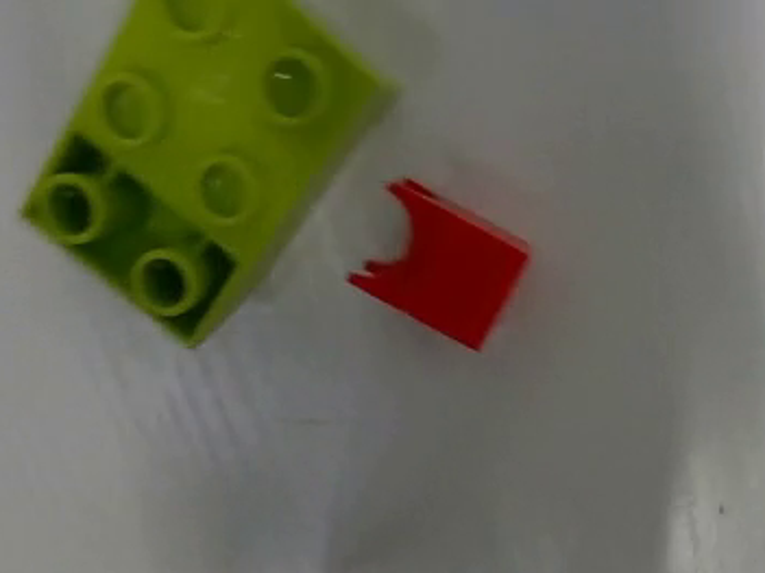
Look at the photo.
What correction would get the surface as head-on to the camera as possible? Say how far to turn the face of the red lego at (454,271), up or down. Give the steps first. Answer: Normal (right, down, forward): (-0.14, 0.11, -0.98)
Result: Turn it up by 5 deg
